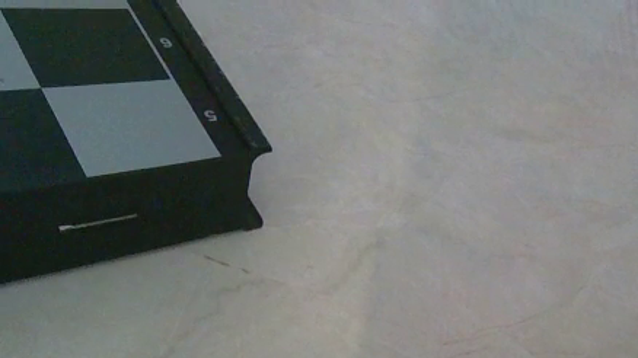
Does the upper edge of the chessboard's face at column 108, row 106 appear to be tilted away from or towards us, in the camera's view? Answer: Away from us.
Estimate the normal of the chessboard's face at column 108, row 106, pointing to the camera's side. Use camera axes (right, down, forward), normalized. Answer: (0.18, -0.72, -0.67)
